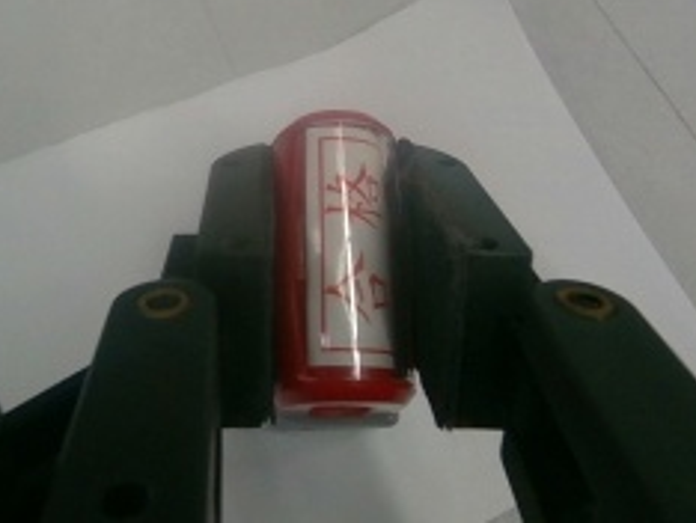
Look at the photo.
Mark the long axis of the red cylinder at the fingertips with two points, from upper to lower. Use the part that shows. (324, 112) and (347, 424)
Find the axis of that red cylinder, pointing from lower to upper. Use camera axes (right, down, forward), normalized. [-0.07, -0.95, 0.30]
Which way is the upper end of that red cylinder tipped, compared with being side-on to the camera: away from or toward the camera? Away from the camera
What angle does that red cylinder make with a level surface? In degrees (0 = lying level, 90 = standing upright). 2 deg
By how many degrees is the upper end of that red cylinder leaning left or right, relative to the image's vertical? Left by 4 deg
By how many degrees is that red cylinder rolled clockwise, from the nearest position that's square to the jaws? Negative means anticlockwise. -3
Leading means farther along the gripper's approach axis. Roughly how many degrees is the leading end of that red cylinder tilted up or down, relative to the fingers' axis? Up by 46 deg
